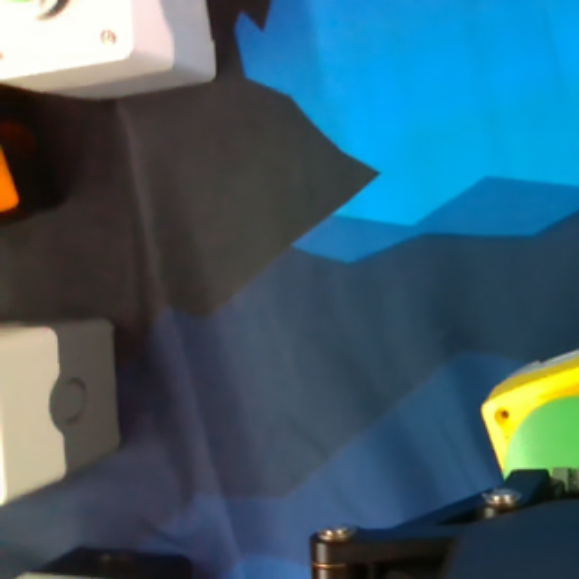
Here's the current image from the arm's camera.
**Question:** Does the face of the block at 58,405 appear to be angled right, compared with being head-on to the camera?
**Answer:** Yes.

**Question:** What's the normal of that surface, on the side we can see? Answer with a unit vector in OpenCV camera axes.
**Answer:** [0.88, -0.03, -0.48]

